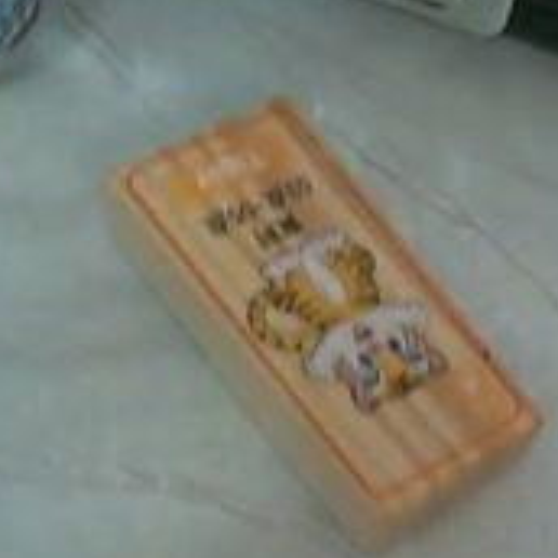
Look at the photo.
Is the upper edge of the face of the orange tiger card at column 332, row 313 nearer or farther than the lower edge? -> Farther.
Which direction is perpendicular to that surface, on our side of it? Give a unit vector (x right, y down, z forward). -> (0.06, -0.53, -0.85)
